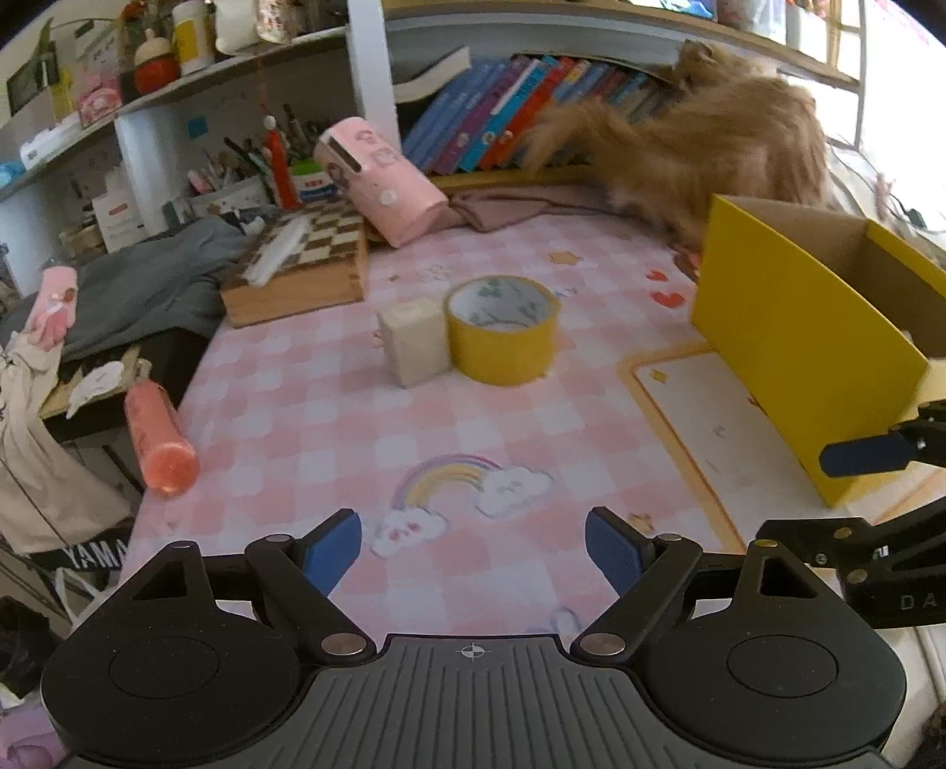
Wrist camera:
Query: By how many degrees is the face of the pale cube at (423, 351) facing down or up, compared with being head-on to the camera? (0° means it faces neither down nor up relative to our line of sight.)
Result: Down by 31 deg
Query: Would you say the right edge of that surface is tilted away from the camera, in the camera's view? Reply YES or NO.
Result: YES
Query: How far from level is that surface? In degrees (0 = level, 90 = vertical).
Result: 89 deg
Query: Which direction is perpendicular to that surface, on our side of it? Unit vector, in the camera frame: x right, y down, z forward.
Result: (0.47, 0.53, -0.70)
